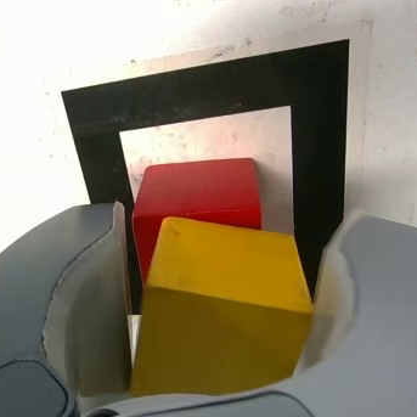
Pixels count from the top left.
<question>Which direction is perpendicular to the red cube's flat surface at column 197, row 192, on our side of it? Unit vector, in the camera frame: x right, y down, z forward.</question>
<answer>x=-0.05, y=-0.87, z=-0.48</answer>
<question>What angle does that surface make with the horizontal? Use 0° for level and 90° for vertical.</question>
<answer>89 degrees</answer>
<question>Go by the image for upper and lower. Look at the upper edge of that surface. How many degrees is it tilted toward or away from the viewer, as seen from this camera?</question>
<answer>Away from the viewer by 63 degrees</answer>
